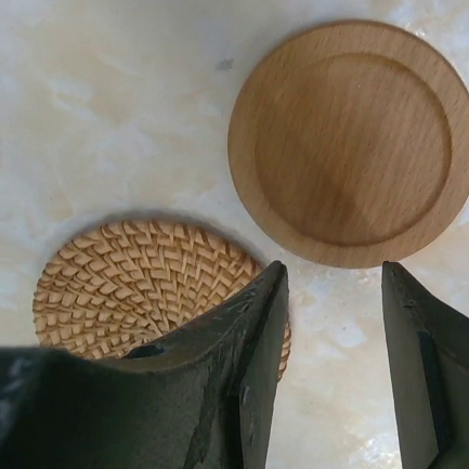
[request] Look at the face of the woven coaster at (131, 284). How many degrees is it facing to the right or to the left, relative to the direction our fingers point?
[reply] 0 degrees
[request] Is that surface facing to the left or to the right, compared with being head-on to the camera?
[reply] Left
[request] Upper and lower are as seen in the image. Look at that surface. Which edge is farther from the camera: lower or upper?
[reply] Lower
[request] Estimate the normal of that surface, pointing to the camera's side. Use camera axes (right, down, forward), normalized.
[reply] (-0.23, 0.42, -0.88)
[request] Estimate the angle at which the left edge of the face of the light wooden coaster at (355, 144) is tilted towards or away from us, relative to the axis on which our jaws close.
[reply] 1 degree towards
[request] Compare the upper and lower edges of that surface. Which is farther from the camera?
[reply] Lower
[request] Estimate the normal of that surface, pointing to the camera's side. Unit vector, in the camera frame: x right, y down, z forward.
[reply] (-0.21, 0.40, -0.89)
